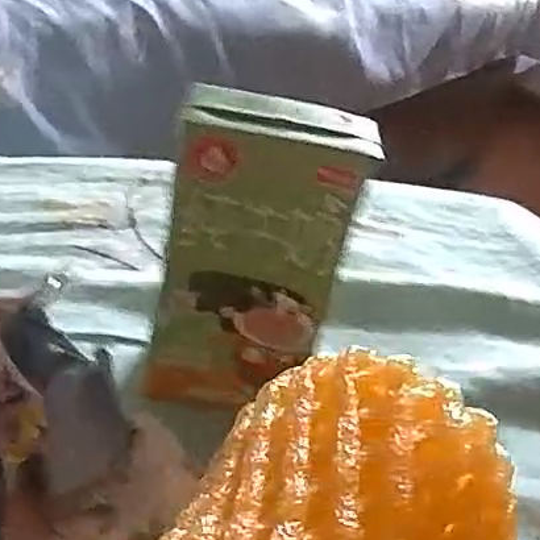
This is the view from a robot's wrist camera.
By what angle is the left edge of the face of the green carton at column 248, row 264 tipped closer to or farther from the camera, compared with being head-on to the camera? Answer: 4° farther from the camera
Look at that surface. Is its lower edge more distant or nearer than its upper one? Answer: more distant
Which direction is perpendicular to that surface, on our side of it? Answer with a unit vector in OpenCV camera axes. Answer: [-0.05, 0.46, -0.89]
